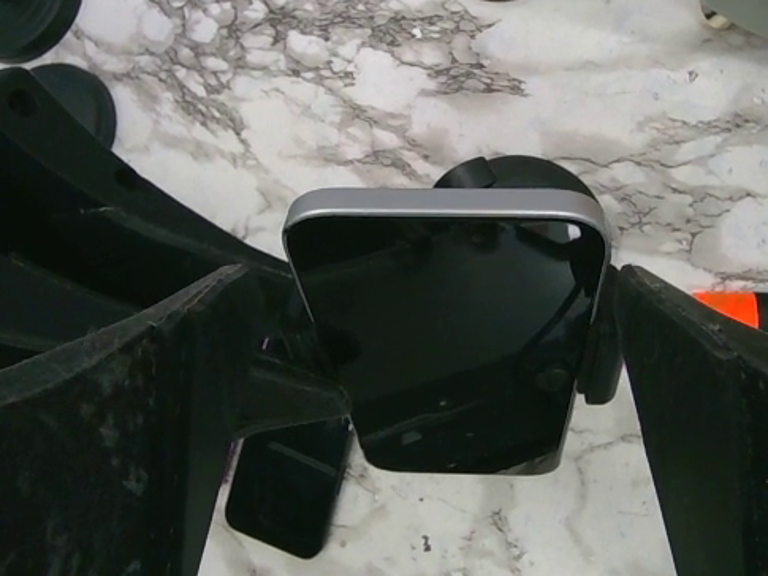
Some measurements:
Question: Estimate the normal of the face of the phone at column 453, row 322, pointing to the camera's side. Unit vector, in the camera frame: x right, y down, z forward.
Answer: x=-0.08, y=0.76, z=-0.64

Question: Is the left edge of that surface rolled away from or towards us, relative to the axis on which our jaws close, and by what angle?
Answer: 0 degrees

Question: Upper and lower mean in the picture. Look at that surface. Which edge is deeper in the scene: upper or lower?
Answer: the lower edge

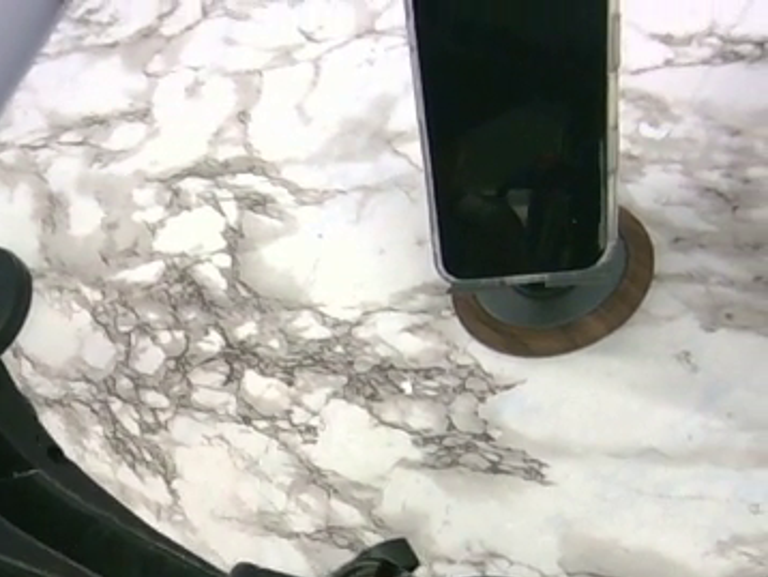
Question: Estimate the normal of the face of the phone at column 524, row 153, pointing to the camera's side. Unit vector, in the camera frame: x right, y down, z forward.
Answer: x=-0.23, y=0.42, z=-0.88

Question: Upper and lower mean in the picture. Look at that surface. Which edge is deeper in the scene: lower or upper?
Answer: the lower edge

